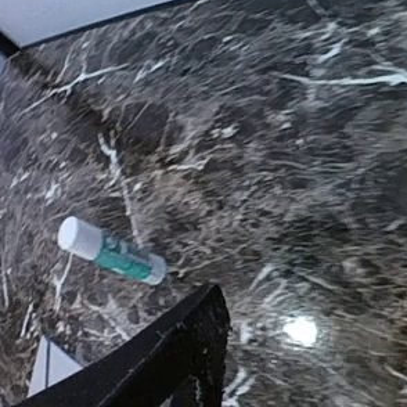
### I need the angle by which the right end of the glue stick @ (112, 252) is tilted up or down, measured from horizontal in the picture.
down by 23°

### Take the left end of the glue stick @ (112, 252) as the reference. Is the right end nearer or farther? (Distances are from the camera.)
farther

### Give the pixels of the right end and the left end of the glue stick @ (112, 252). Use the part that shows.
(165, 274) and (59, 228)

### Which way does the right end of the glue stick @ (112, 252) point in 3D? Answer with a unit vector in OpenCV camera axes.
x=0.64, y=0.35, z=0.68

